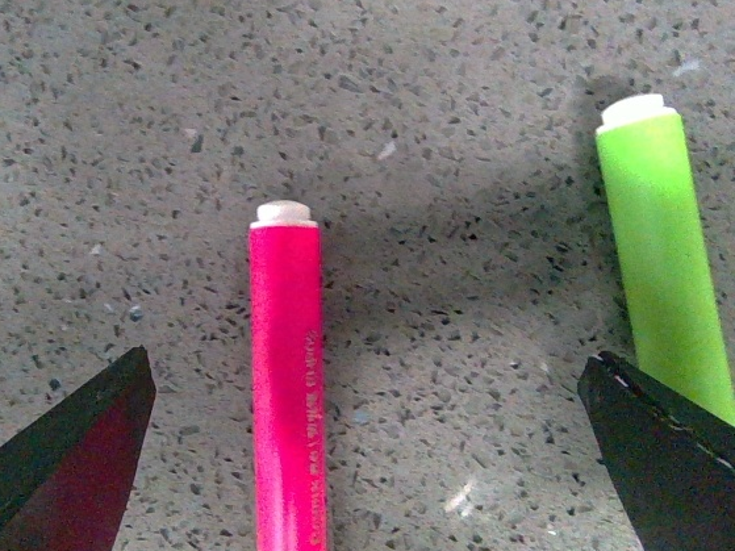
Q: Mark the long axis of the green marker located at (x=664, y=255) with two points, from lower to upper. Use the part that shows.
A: (x=692, y=423) and (x=638, y=95)
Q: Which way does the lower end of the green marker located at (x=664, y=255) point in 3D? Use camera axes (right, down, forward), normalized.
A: [0.13, 0.99, 0.00]
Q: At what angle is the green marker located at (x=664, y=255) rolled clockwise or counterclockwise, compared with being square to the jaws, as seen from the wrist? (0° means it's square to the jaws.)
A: 10° counterclockwise
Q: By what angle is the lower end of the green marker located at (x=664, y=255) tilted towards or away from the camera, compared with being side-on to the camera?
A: 2° away from the camera
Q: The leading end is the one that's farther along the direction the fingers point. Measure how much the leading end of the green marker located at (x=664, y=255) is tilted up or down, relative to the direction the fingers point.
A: 56° up
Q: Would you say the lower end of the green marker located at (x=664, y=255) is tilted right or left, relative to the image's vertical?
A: Right
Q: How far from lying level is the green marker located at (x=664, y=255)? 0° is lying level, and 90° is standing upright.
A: 1°
